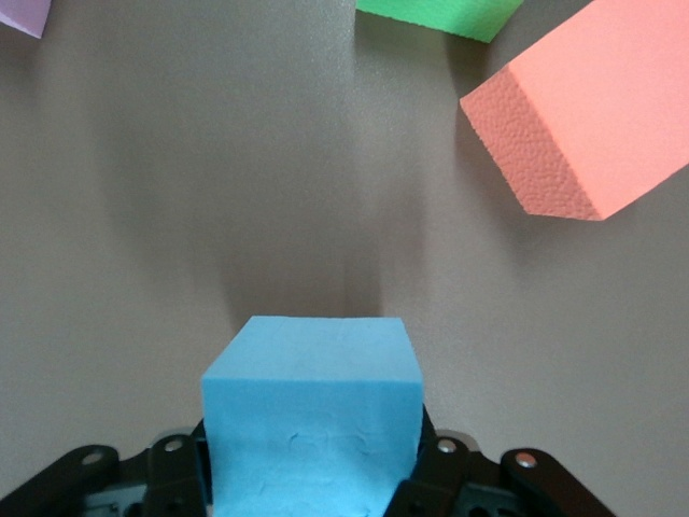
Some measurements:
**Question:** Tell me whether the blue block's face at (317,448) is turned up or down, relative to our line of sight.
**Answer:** down

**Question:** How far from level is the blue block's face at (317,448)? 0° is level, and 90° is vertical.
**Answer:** 1°

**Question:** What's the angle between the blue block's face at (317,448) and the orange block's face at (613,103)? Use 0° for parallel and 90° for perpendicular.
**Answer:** 2°

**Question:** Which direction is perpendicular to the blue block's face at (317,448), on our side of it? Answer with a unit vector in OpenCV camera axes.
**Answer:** x=0.00, y=0.11, z=-0.99

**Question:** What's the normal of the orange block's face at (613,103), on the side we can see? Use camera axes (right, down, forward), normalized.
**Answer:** x=-0.03, y=0.14, z=-0.99

